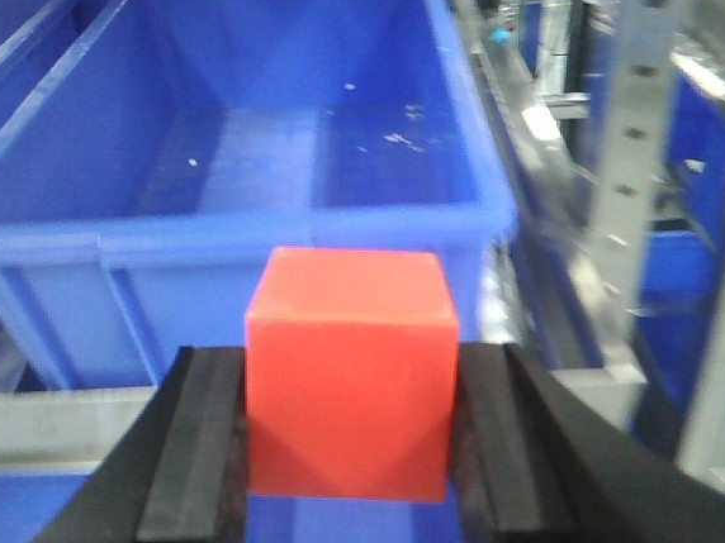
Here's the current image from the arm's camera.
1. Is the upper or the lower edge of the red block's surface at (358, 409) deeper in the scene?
Lower
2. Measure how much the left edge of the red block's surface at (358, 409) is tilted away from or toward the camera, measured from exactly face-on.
3 degrees toward
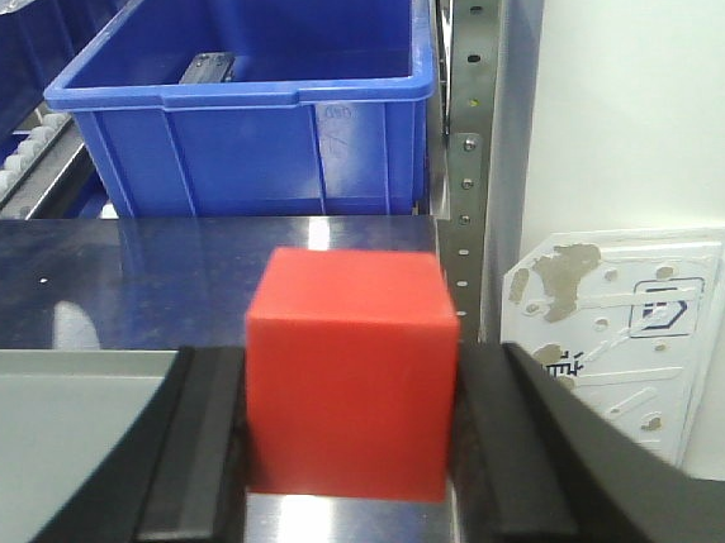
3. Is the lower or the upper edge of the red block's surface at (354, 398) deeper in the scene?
Lower
